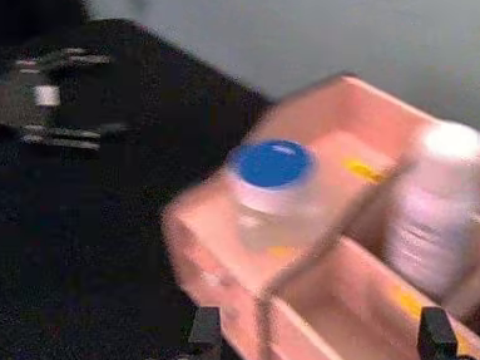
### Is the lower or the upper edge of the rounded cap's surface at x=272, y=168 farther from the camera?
Upper.

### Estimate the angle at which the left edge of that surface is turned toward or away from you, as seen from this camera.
Away by 5°.

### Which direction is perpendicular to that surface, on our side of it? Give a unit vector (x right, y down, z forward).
(-0.10, -0.74, -0.66)

